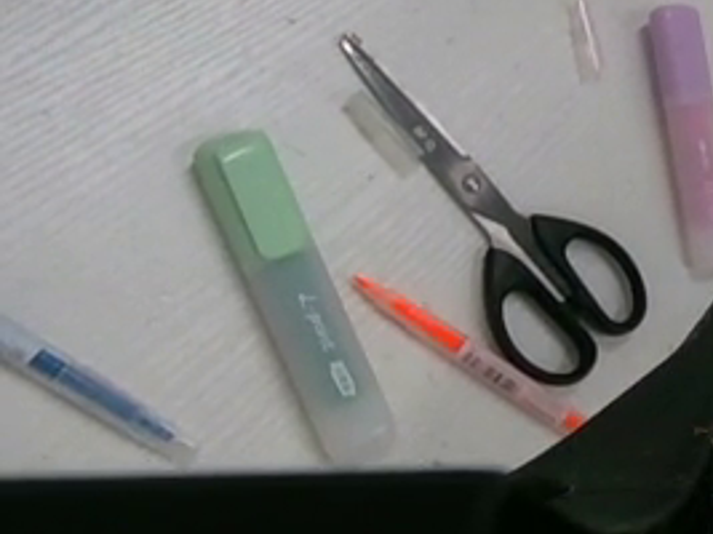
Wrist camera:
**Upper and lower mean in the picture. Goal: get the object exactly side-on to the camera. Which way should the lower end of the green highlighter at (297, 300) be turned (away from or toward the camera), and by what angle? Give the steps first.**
Ends: lower (369, 461); upper (224, 135)
Axis, upper to lower (right, down, forward): (0.38, 0.93, 0.01)
Result: turn it 1 degree toward the camera

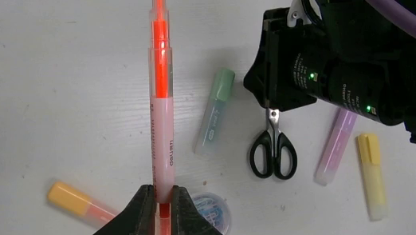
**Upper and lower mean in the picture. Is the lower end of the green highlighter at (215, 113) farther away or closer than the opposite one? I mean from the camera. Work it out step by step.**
Ends: lower (202, 156); upper (228, 69)
Axis, upper to lower (right, down, forward): (-0.28, 0.93, -0.25)
Result: closer

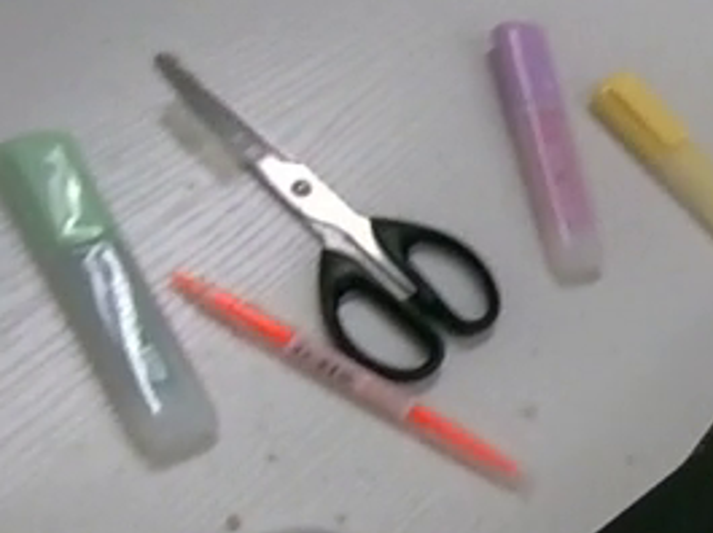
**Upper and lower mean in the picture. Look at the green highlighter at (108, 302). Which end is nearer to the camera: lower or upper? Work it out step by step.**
Ends: upper (22, 136); lower (188, 456)
Axis, lower to upper (right, down, forward): (-0.41, -0.87, 0.25)
Result: lower

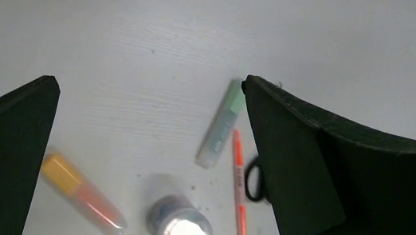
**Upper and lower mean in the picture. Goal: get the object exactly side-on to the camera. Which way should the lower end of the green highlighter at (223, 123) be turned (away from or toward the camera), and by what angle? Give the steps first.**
Ends: lower (203, 167); upper (242, 80)
Axis, upper to lower (right, down, forward): (-0.43, 0.90, -0.11)
Result: turn it 7 degrees away from the camera

